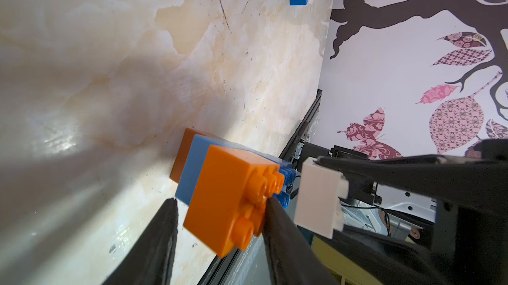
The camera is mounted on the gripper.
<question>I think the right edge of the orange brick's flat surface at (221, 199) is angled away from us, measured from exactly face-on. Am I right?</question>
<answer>No.</answer>
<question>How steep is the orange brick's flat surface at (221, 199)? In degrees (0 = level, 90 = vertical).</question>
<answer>85 degrees.</answer>
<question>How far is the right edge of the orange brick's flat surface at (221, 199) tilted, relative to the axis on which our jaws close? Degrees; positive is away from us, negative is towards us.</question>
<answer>-22</answer>
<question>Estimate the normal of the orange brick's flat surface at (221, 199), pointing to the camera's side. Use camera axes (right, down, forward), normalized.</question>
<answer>(-0.22, -0.07, -0.97)</answer>
